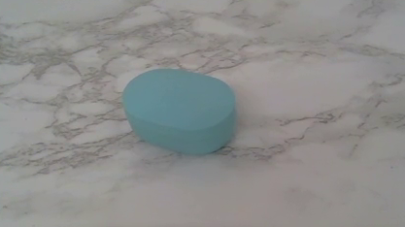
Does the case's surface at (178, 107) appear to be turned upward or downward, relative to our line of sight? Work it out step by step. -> Normal (right, down, forward): [-0.09, -0.67, -0.74]
Result: Up
